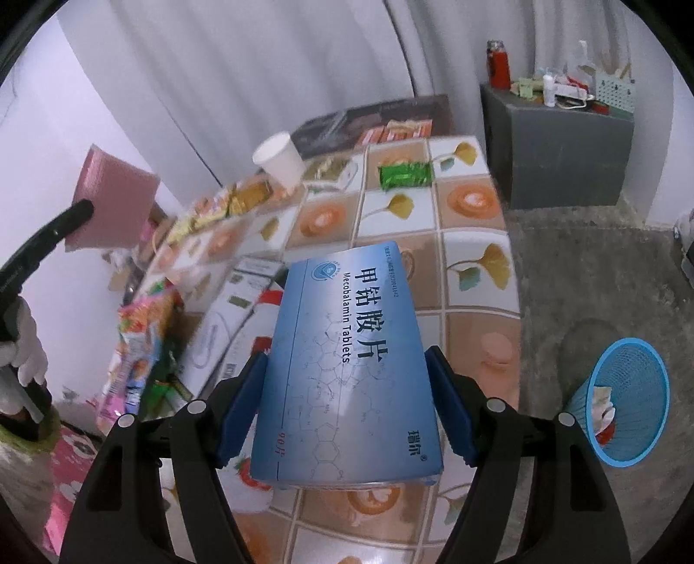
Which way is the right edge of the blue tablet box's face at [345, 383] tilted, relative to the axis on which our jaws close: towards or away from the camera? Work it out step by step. Normal (right, down, forward): [-0.22, -0.72, -0.66]
Line between the fingertips: [1.00, 0.00, 0.01]
Result: towards
